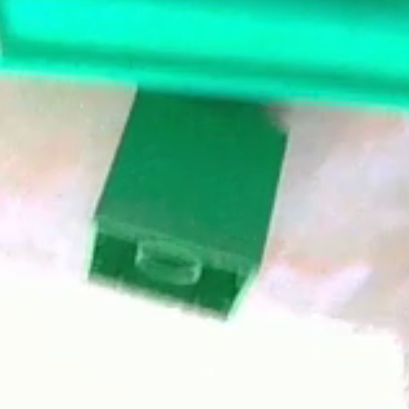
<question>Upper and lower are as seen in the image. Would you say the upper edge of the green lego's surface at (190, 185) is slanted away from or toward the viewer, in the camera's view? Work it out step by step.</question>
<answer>Normal (right, down, forward): (0.09, -0.41, -0.91)
Result: away from the viewer</answer>
